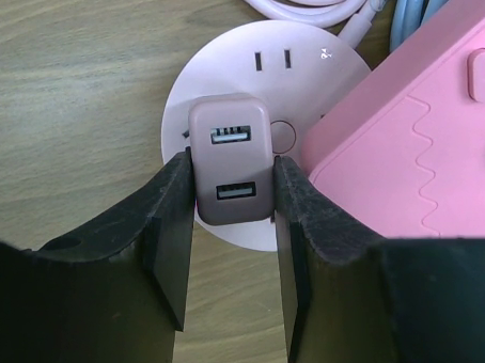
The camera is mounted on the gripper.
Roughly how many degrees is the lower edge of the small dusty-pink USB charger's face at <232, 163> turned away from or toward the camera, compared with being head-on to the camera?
14° away from the camera.
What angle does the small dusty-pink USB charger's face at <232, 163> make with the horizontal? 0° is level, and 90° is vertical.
5°.
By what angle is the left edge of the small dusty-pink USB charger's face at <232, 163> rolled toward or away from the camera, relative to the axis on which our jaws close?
5° toward the camera.
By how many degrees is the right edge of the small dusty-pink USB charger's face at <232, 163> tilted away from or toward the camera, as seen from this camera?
2° away from the camera.
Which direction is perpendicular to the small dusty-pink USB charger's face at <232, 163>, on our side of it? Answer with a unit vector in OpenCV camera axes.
(0.06, 0.27, -0.96)
